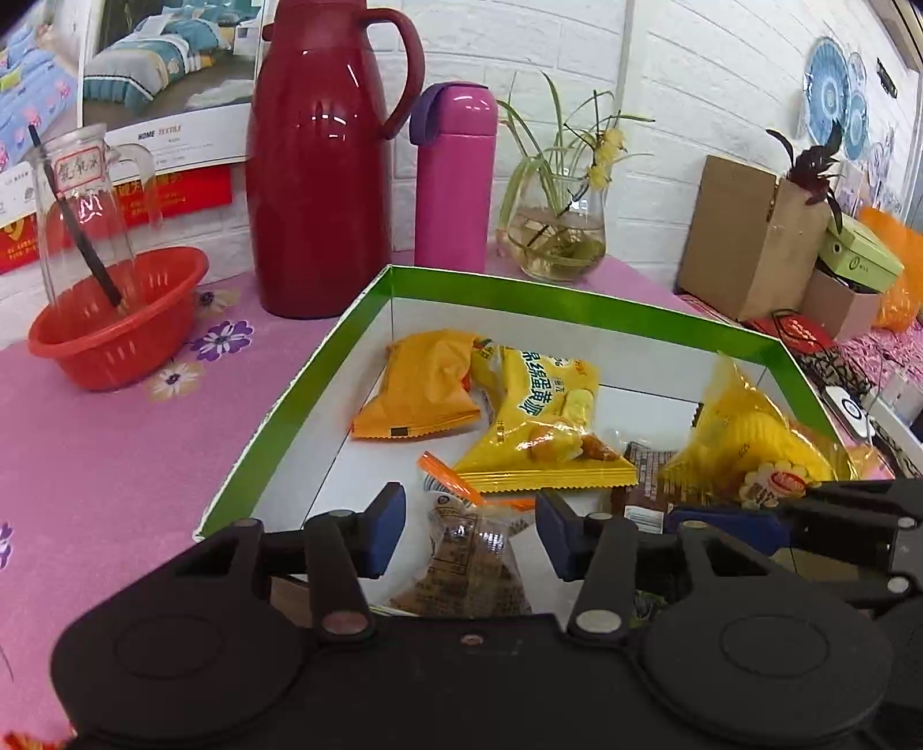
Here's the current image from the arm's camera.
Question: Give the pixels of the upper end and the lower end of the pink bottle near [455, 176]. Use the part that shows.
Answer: [459, 82] and [452, 271]

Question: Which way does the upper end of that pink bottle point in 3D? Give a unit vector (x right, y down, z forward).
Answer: [0.03, -0.80, -0.59]

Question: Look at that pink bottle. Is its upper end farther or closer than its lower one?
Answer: Closer.

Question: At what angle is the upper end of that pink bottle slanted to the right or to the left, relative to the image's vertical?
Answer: 2 degrees right.

